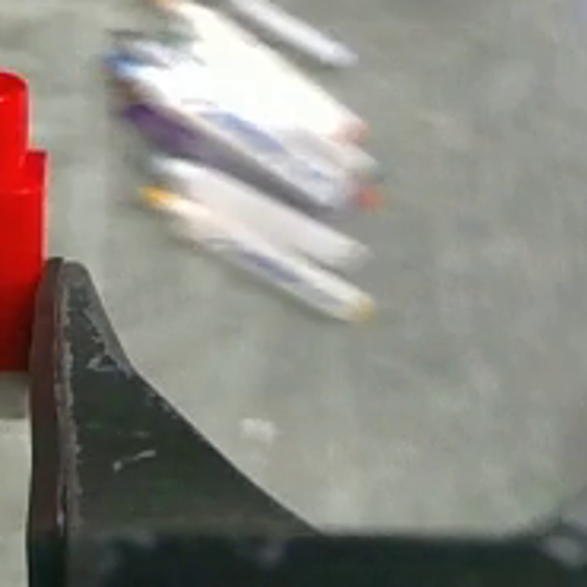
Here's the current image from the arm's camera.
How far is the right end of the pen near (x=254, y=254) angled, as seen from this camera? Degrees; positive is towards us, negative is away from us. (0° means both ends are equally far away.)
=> -46
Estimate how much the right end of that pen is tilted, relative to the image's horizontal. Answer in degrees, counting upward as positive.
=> -29
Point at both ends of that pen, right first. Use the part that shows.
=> (x=368, y=316) and (x=143, y=193)
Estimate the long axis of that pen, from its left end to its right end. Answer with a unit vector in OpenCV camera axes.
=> x=0.59, y=0.31, z=0.74
